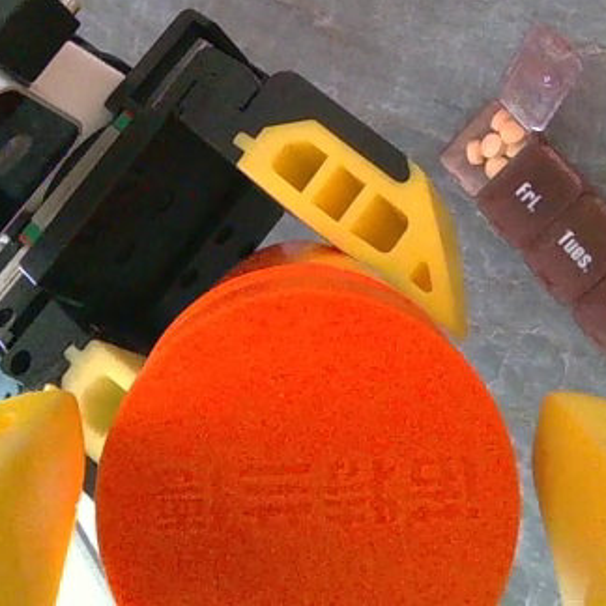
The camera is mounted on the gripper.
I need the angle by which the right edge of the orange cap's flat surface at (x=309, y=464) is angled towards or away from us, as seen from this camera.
3° away
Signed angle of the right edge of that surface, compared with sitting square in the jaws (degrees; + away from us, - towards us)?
3
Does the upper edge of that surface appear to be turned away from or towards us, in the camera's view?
towards
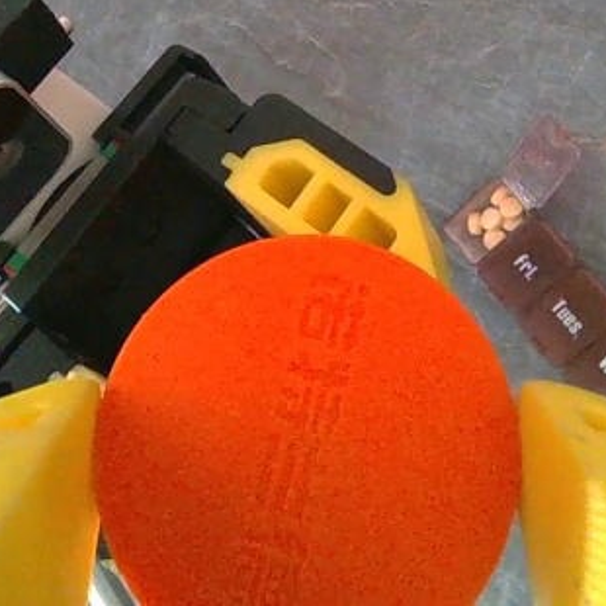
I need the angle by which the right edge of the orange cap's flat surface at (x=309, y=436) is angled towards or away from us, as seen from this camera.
3° away
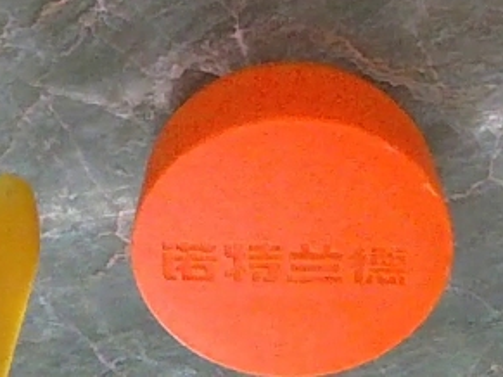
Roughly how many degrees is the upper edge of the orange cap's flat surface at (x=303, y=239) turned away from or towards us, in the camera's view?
43° towards
